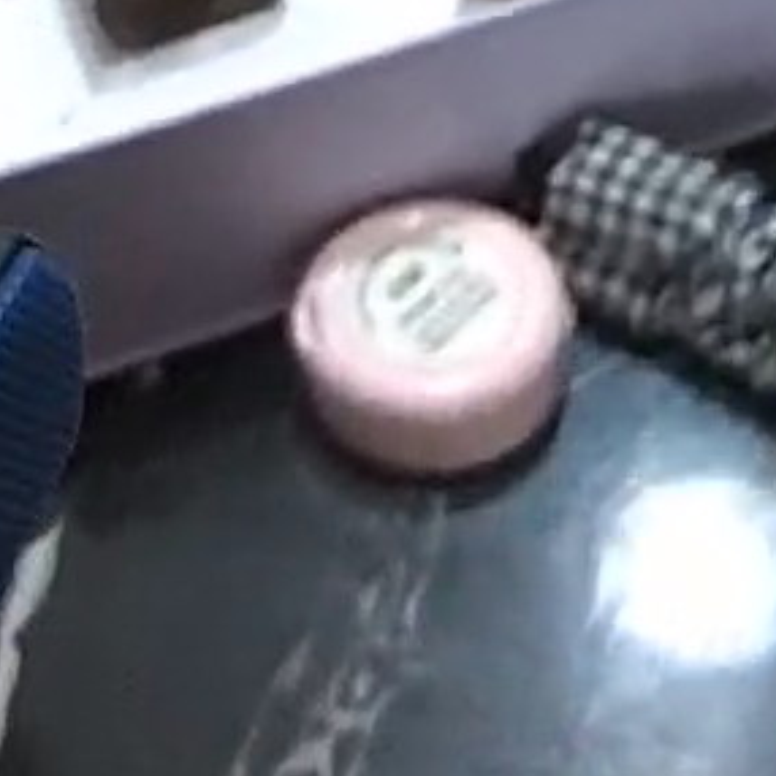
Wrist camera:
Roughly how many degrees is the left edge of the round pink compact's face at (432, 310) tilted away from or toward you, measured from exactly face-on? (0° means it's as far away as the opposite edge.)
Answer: 5° away from me
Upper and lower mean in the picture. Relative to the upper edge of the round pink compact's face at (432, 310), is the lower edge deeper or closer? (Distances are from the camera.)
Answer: closer
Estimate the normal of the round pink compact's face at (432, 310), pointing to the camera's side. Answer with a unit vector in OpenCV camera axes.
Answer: (-0.10, -0.52, -0.85)
